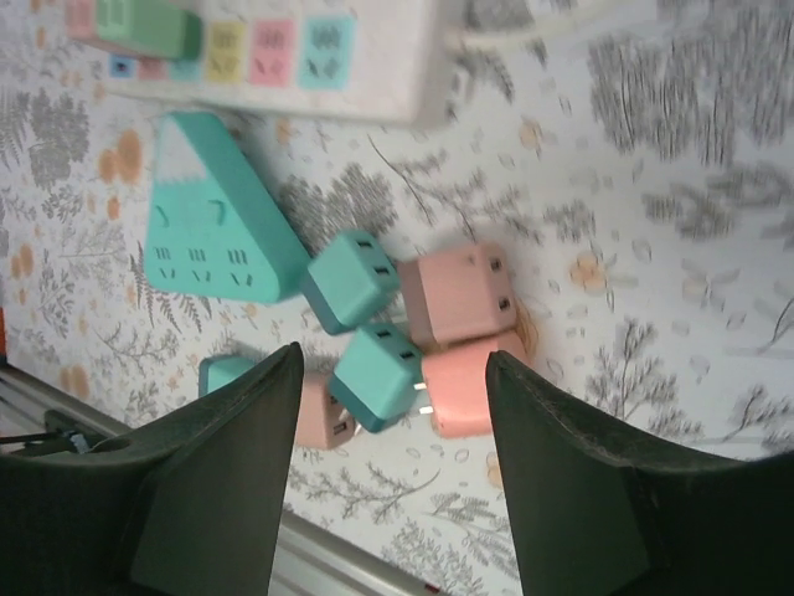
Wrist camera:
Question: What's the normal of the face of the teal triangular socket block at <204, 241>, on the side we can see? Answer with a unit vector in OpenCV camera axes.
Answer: [-0.57, 0.29, -0.77]

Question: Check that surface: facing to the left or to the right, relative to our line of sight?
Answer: Left

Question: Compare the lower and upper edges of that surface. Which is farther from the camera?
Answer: Lower

